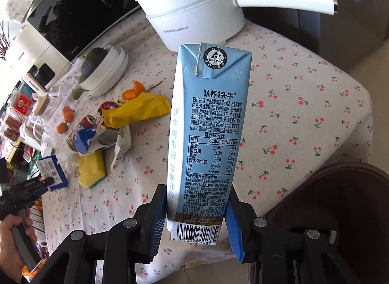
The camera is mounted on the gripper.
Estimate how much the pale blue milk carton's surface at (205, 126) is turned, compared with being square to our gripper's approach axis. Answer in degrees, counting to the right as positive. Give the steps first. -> Normal (right, down, forward): (-0.02, 0.27, -0.96)
Fingers: (0.00, -0.27, 0.96)
Result: -1
